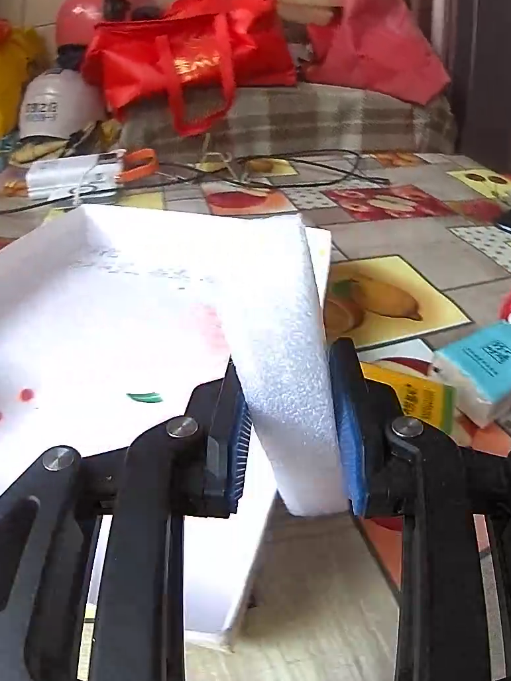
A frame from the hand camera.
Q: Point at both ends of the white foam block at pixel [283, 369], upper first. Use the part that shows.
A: [253, 220] and [317, 516]
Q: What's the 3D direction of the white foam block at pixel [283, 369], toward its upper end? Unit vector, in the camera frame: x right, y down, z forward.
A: x=-0.20, y=-0.90, z=-0.38
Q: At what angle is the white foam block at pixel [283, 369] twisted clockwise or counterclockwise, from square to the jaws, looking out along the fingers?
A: counterclockwise by 11°
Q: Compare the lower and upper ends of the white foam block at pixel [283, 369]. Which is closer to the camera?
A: the upper end
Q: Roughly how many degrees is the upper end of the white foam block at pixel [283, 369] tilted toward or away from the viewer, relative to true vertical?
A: away from the viewer by 13°
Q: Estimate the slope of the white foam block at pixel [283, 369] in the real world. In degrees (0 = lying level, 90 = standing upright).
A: 70°
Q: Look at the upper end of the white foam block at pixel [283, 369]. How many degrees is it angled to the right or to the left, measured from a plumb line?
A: to the left by 15°
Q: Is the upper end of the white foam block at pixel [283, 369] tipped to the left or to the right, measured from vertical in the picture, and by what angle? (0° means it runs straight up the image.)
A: to the left by 12°
